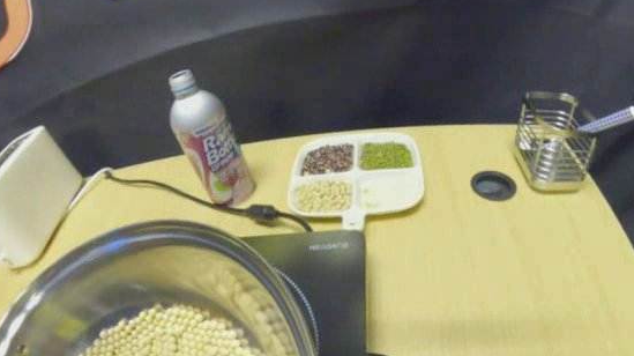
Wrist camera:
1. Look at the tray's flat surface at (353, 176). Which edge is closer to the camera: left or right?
Right.
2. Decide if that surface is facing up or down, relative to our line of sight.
Up.
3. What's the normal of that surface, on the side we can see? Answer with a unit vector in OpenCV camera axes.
x=-0.23, y=-0.75, z=-0.61
